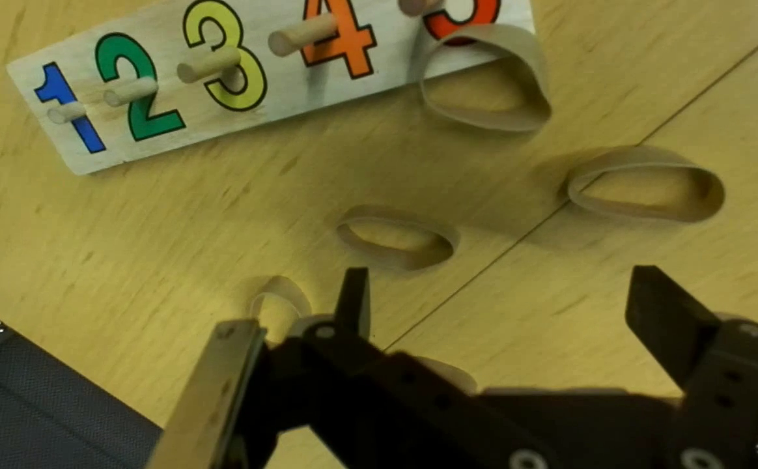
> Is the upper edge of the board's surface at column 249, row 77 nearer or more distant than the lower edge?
nearer
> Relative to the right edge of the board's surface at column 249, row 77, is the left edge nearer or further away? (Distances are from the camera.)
further away
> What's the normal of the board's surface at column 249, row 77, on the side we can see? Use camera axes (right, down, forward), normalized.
x=-0.28, y=0.45, z=-0.85
